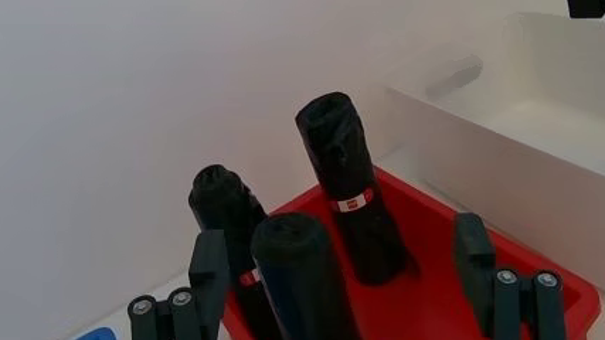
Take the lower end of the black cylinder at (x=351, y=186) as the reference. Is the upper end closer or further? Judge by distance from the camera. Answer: Closer.
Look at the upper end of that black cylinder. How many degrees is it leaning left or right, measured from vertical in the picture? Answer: 20° left.
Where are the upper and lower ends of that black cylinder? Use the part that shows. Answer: (x=319, y=97) and (x=385, y=281)
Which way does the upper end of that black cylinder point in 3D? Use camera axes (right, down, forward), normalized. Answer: (-0.32, -0.79, -0.52)
